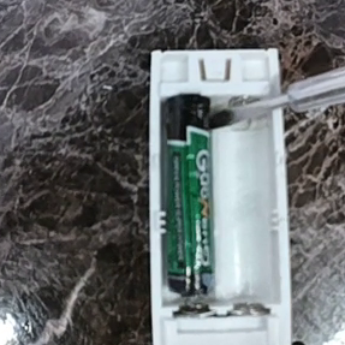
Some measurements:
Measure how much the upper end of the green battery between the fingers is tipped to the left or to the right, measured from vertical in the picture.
1° to the left
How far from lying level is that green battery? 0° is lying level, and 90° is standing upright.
4°
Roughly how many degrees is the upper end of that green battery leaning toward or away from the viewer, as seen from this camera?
3° away from the viewer
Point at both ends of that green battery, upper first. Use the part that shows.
188,95 and 191,295
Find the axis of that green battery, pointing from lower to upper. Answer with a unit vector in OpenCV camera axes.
x=-0.01, y=-0.99, z=0.11
